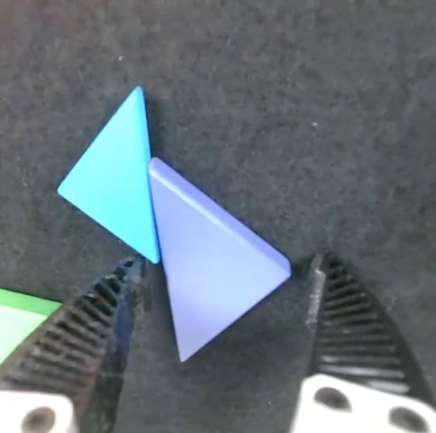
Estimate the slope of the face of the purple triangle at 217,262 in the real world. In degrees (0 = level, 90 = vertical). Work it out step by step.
Normal (right, down, forward): [-0.02, 0.44, -0.90]
Up: [-0.04, 0.48, -0.88]
Result: 3 degrees
